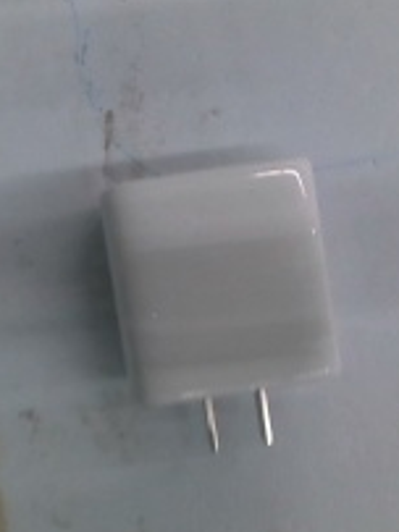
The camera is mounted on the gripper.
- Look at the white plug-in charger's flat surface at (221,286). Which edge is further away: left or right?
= Right
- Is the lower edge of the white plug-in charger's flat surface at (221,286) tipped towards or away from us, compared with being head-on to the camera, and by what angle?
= Away by 2 degrees
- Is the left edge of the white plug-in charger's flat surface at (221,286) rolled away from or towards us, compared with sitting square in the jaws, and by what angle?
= Towards by 2 degrees
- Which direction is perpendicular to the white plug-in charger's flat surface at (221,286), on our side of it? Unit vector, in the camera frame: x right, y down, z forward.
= x=0.19, y=0.00, z=-0.98
